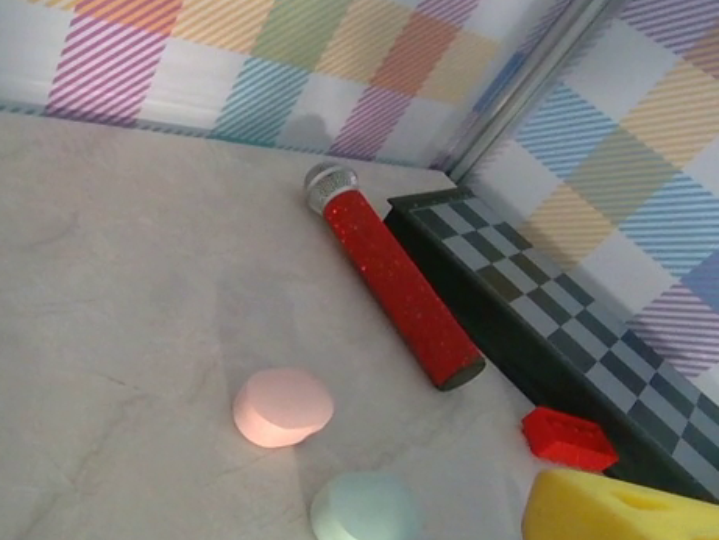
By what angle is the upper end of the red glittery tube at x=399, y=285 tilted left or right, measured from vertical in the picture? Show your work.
Ends: upper x=336, y=194; lower x=465, y=382
Result: 34 degrees left
